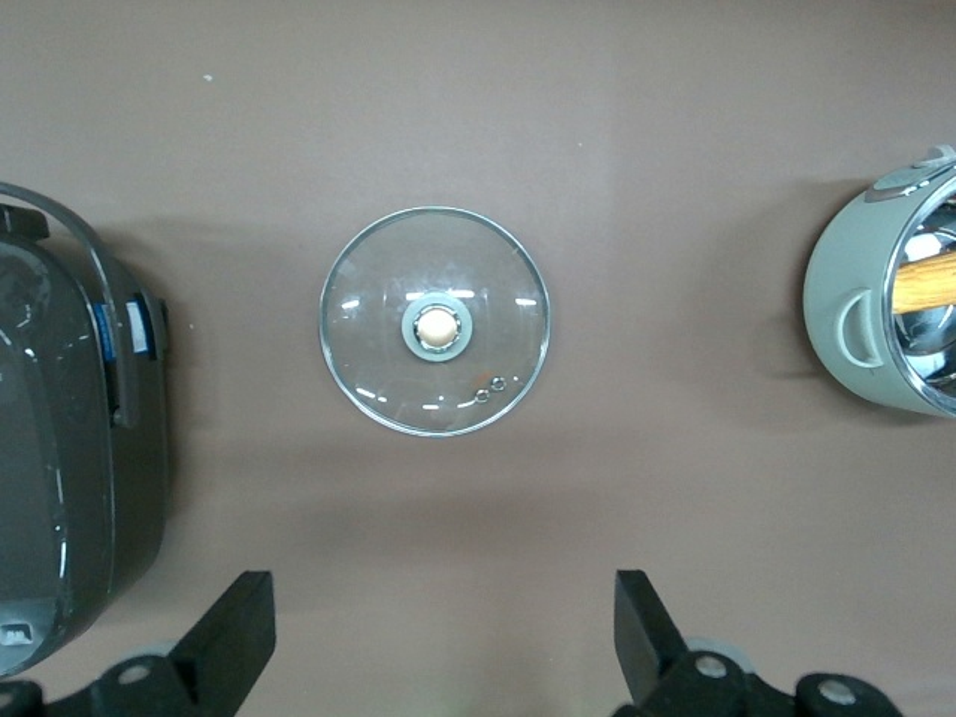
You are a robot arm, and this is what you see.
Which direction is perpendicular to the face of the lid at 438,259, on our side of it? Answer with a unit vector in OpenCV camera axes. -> x=0.06, y=0.10, z=-0.99
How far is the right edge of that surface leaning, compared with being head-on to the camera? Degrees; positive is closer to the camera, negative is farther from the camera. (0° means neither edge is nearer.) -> 0
